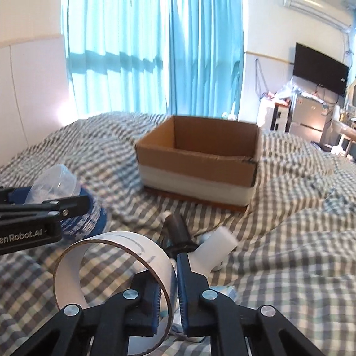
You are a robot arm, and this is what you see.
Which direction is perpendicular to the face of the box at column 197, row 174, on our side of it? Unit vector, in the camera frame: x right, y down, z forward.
(-0.34, 0.56, -0.75)
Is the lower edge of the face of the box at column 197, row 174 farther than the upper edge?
yes
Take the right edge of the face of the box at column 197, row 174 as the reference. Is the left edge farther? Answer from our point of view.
yes
